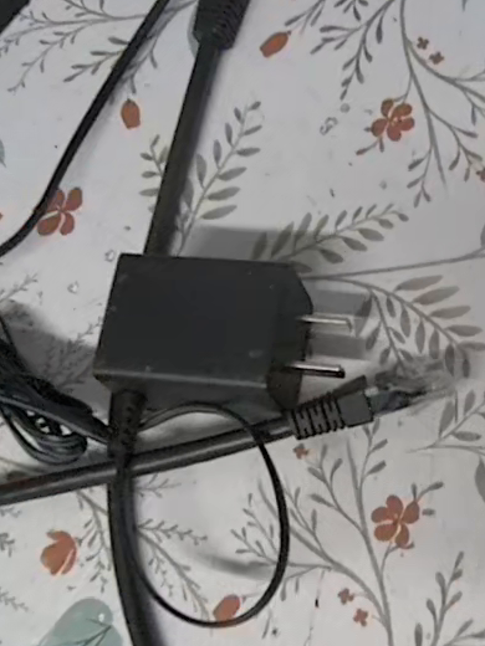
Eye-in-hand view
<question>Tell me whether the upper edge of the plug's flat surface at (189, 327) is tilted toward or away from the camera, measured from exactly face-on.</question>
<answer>away from the camera</answer>
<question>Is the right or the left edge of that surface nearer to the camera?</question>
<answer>the right edge</answer>
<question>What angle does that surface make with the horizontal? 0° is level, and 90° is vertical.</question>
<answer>1 deg</answer>
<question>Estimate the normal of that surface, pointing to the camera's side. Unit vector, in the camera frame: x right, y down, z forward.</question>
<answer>x=-0.33, y=-0.35, z=-0.88</answer>
